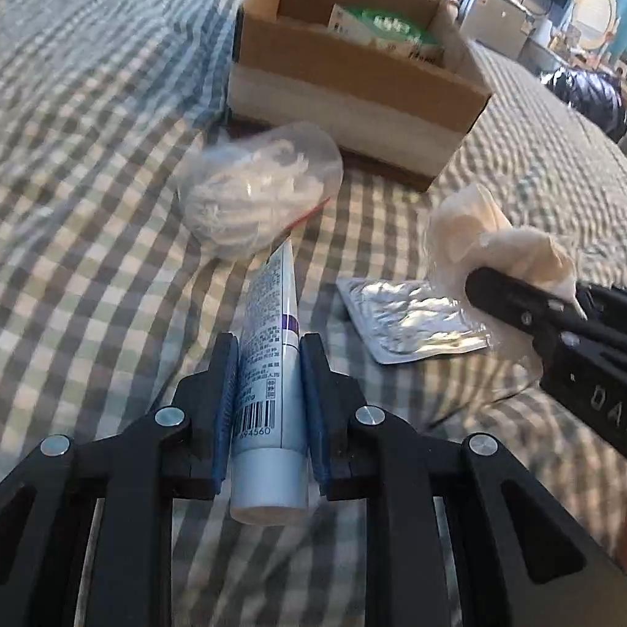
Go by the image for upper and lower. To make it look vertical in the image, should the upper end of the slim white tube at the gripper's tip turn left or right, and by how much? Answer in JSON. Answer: {"turn": "left", "degrees": 1}
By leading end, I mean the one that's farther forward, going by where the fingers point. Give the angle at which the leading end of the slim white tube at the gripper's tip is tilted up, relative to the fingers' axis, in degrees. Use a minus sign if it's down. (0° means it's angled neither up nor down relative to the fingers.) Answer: 16
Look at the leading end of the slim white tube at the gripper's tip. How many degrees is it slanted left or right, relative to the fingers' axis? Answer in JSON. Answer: {"direction": "right", "degrees": 2}
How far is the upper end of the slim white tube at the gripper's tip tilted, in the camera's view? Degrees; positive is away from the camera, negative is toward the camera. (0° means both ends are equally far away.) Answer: 45
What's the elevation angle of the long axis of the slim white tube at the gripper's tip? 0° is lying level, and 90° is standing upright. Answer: 23 degrees
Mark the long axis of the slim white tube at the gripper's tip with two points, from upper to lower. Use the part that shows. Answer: (273,240) and (268,526)
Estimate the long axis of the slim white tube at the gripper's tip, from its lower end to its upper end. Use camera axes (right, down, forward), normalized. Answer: [-0.08, -0.66, 0.75]
